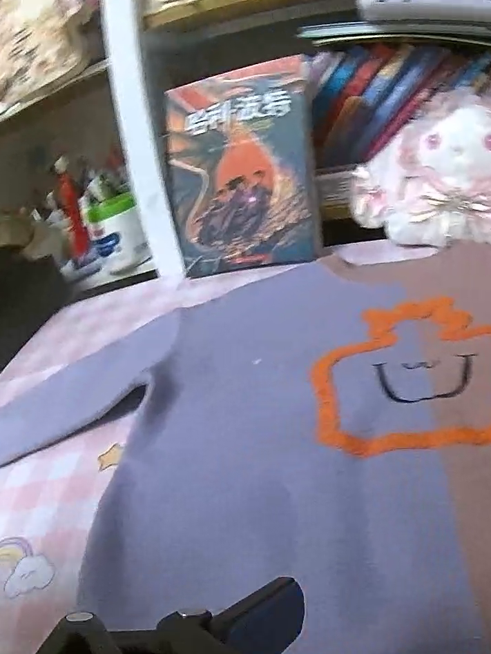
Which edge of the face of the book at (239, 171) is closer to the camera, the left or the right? Right.
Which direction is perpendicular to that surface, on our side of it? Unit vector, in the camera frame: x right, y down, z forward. (-0.41, 0.29, -0.86)
